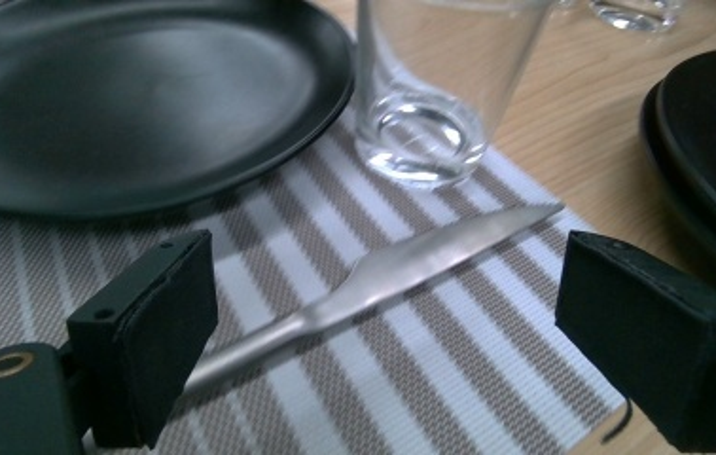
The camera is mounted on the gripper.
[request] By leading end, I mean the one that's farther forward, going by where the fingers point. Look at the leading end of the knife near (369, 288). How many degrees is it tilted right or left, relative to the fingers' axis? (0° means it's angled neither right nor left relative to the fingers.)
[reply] right by 62°
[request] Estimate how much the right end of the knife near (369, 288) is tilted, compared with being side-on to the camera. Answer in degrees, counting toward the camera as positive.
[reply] -25
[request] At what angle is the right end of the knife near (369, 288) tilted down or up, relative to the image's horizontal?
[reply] up by 27°
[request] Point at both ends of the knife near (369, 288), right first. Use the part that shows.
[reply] (554, 191) and (179, 386)
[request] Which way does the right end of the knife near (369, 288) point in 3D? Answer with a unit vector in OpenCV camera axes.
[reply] [0.85, -0.38, 0.37]
